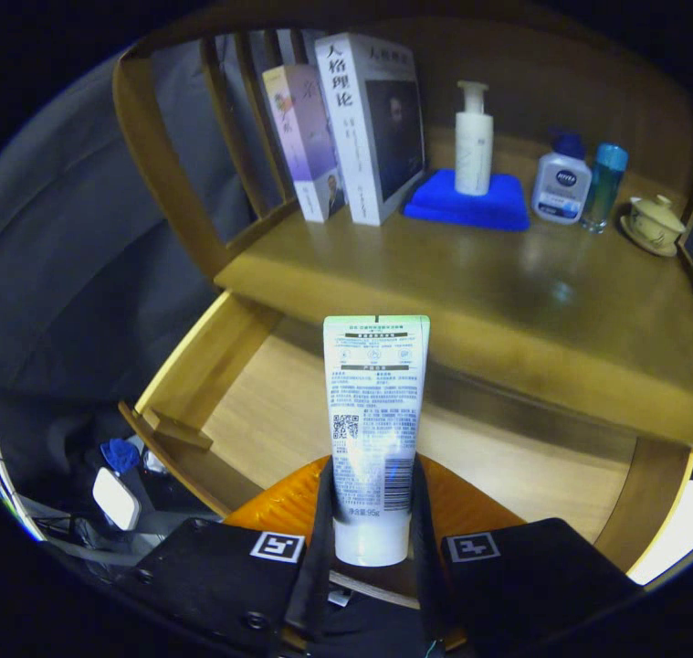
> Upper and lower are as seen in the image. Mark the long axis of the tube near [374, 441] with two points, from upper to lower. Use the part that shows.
[377, 314] and [370, 566]
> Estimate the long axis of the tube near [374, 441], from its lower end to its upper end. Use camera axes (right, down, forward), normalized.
(0.03, -1.00, 0.02)
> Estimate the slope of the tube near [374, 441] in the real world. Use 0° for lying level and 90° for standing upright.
33°
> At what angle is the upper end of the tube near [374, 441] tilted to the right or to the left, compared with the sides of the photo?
2° right
